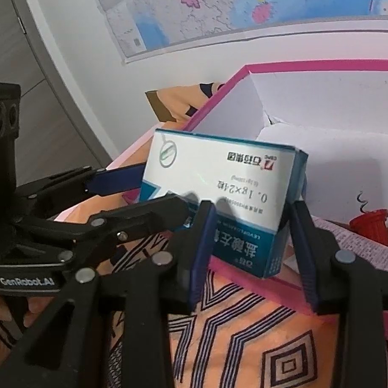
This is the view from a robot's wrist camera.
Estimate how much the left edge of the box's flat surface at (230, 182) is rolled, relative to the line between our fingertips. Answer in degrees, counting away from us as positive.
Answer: 33
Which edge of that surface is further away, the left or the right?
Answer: the left edge
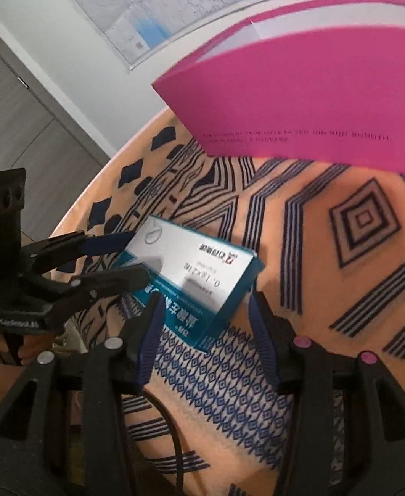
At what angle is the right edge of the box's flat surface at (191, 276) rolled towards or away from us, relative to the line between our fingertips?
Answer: towards us by 32 degrees
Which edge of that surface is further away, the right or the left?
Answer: the left edge
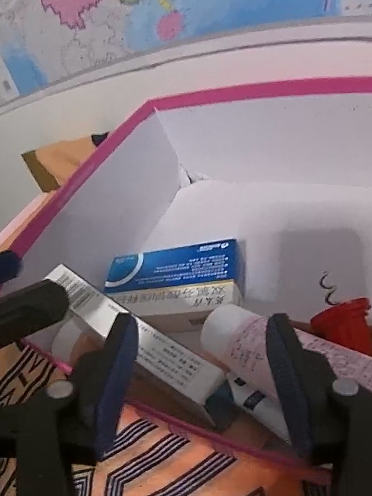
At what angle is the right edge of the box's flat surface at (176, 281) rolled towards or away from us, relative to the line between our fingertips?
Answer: towards us by 20 degrees
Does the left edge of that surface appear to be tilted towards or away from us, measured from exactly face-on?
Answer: away from us
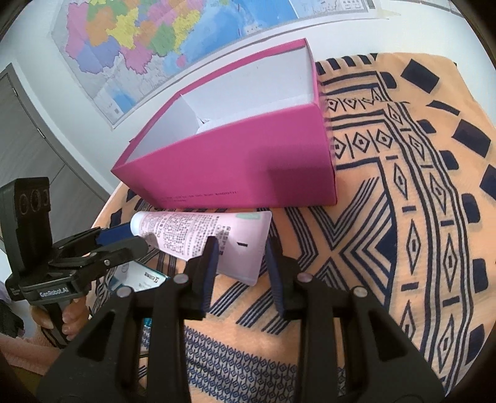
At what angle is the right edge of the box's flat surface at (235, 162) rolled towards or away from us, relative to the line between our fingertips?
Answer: towards us by 15 degrees
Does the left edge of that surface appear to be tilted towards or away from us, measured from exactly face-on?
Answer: away from us
